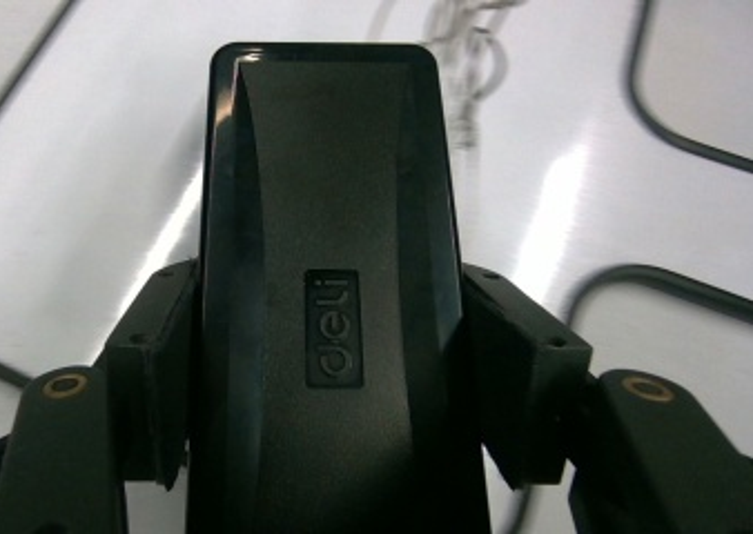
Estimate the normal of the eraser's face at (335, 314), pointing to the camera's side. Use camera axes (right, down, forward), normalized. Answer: [0.20, -0.30, -0.93]
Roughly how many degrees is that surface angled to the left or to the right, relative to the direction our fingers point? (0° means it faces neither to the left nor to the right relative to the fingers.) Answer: Right by 1 degree
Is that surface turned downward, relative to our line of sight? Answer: No
